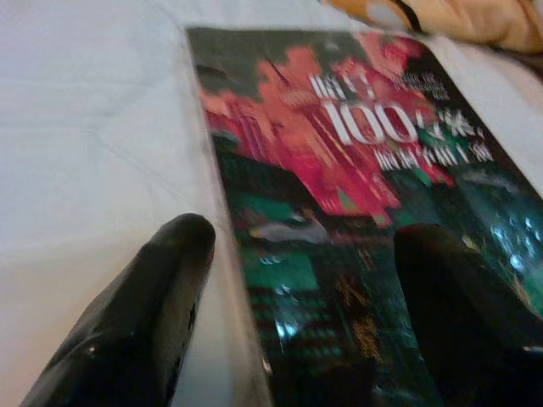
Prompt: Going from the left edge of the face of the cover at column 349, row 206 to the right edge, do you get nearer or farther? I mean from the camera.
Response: Farther.

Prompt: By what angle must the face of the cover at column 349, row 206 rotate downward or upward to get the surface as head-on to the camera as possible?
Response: Turn it down by 38°.

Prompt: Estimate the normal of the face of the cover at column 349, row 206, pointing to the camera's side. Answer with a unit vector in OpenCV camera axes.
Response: (0.22, -0.57, -0.79)

